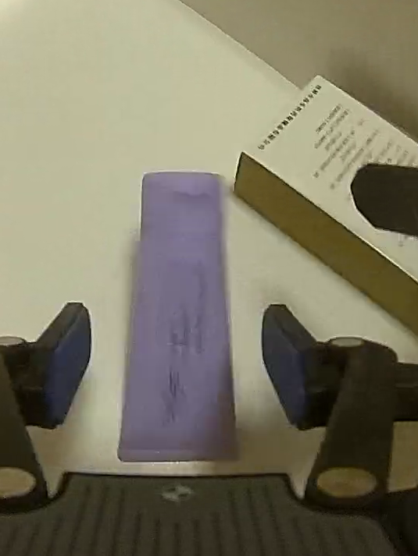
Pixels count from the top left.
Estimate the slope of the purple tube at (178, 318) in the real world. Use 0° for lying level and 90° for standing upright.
4 deg.
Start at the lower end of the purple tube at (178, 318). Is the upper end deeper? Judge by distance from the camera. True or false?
True.
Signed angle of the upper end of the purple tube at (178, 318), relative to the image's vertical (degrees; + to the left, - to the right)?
-1
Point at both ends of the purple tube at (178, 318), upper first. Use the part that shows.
(180, 171) and (176, 464)
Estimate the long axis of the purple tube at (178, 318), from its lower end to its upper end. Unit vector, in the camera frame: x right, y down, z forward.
[-0.01, -0.96, 0.29]
